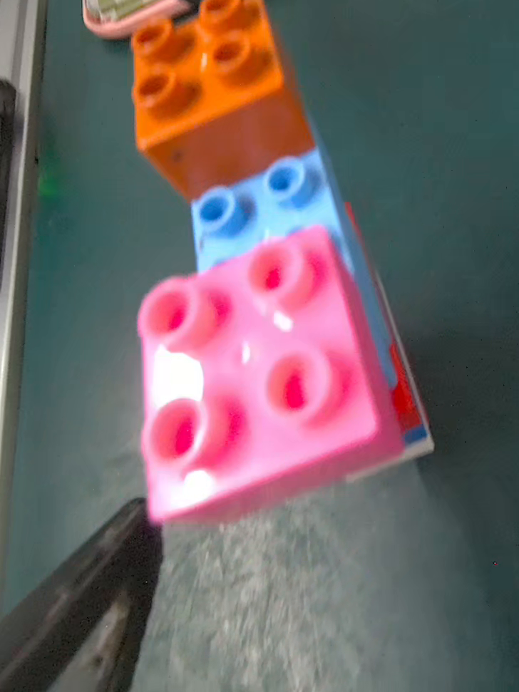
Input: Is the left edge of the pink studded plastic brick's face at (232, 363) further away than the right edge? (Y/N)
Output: Y
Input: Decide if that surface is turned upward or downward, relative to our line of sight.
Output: Up.
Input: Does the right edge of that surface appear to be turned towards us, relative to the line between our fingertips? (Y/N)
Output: Y
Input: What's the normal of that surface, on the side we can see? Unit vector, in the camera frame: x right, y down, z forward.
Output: x=-0.35, y=-0.27, z=-0.90
